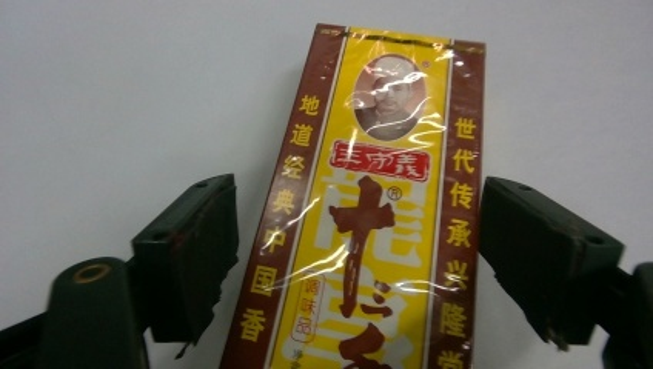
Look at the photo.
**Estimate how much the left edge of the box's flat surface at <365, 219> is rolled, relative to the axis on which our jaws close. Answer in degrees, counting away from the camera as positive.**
1

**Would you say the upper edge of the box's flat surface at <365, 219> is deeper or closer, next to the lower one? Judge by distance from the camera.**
deeper

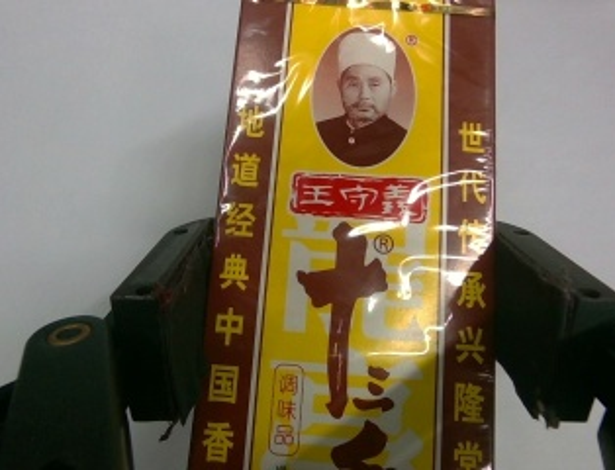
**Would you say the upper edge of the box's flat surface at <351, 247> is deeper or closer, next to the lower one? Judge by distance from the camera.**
deeper

